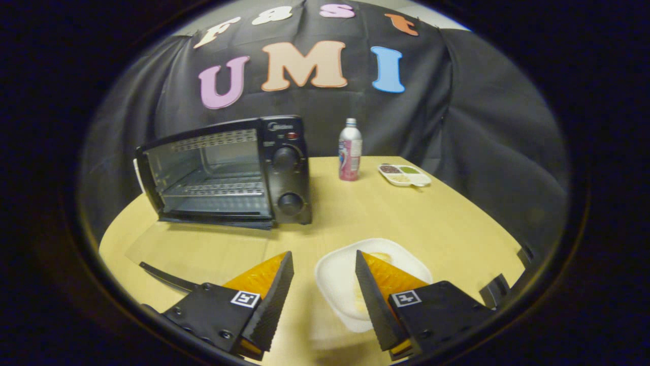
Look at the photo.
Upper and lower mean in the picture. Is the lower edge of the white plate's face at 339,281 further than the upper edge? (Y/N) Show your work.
Normal (right, down, forward): (0.00, -0.88, -0.47)
Result: N
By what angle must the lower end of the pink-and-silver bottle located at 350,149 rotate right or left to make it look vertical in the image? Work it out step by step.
Ends: lower 348,180; upper 351,118
Result: turn it right by 3°
